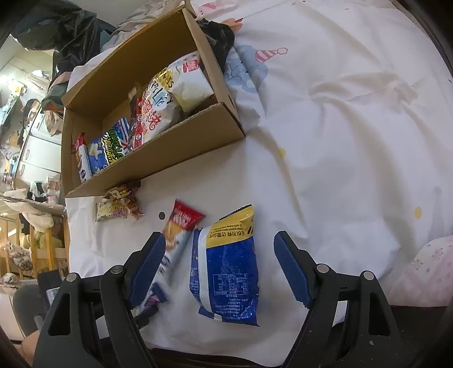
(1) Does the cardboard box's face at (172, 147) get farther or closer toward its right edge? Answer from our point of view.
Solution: Farther.
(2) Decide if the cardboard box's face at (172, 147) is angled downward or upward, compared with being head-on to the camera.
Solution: Down.
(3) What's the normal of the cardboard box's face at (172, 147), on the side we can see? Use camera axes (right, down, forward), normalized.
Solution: [0.27, 0.96, -0.11]
